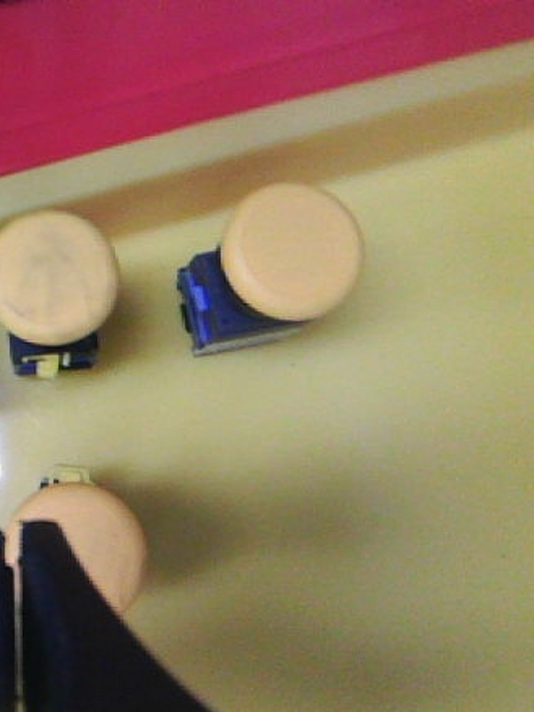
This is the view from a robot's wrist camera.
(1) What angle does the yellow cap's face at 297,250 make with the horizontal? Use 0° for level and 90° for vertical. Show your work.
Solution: Normal (right, down, forward): [0.28, -0.15, -0.95]
Up: [0.26, -0.17, -0.95]
Result: 2°
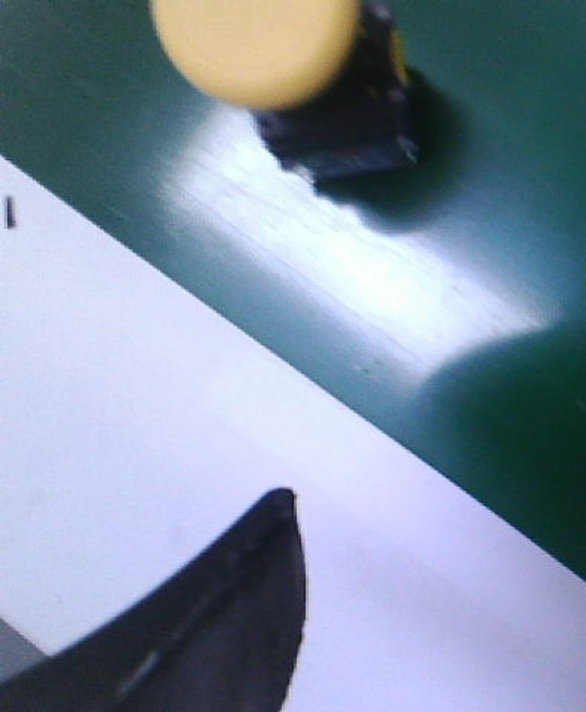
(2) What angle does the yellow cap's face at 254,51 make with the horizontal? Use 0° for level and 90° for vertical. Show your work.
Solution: Normal (right, down, forward): [-0.23, 0.20, -0.95]
Up: [-0.31, 0.02, -0.95]
Result: 11°
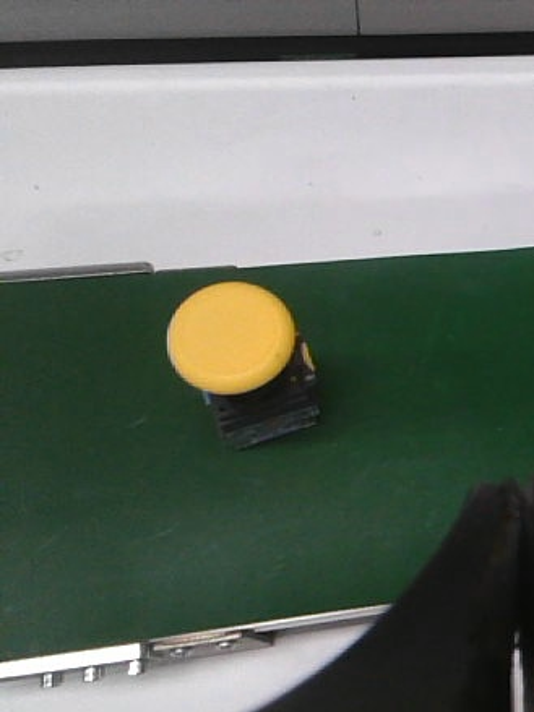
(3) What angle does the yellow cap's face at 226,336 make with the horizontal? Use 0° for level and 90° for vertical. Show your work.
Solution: Normal (right, down, forward): [-0.15, -0.30, -0.94]
Up: [-0.16, -0.36, -0.92]
Result: 4°
